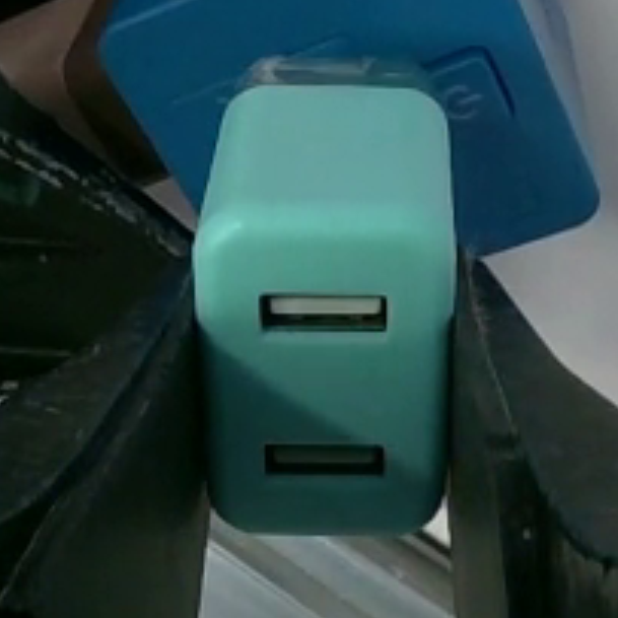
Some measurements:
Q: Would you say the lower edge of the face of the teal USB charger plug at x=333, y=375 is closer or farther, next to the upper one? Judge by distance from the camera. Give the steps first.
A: Normal (right, down, forward): [-0.05, 0.52, -0.85]
Result: farther
